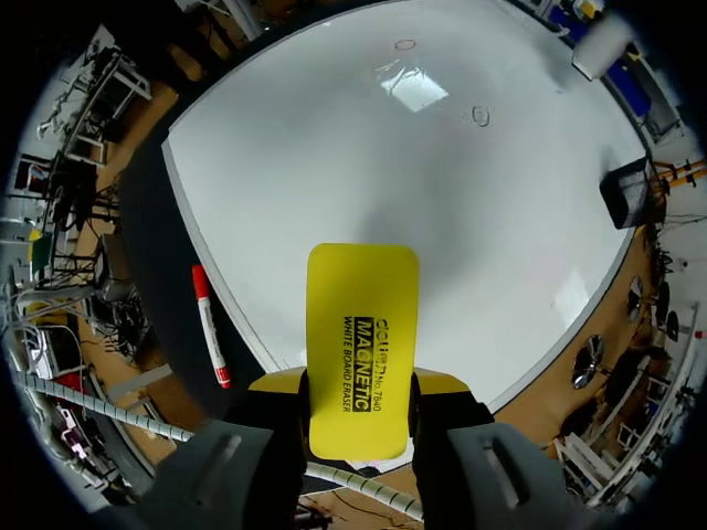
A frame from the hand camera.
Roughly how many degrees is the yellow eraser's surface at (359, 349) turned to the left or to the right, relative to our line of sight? to the right by 3 degrees
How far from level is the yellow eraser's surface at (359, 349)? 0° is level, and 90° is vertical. 14 degrees
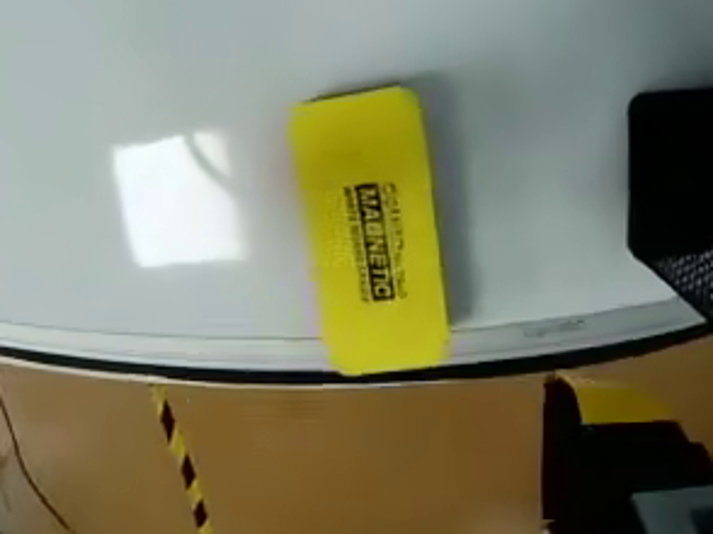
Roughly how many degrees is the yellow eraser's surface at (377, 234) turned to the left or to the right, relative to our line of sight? to the left by 4 degrees
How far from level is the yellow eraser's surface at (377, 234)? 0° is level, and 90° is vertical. 1 degree
